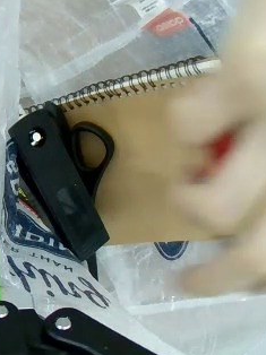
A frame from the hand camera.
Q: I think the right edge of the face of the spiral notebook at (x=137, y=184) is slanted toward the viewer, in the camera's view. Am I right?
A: yes
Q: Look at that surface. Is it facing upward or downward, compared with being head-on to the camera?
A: downward
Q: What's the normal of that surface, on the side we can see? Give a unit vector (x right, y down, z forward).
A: x=-0.32, y=0.50, z=-0.80
